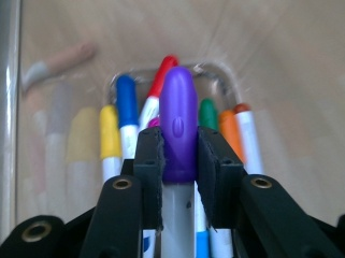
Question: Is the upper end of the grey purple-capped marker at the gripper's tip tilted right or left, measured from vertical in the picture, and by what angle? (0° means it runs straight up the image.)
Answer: 1 degree left

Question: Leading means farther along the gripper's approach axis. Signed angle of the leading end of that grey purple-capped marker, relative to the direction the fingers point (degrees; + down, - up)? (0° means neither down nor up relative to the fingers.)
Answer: -50

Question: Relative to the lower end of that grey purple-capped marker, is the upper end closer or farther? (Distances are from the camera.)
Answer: farther

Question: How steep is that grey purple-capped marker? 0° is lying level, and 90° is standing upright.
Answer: 7 degrees

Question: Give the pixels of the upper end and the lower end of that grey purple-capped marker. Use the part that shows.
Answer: <178, 67> and <180, 182>

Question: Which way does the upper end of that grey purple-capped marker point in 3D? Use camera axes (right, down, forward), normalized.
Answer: [0.00, -0.93, 0.37]

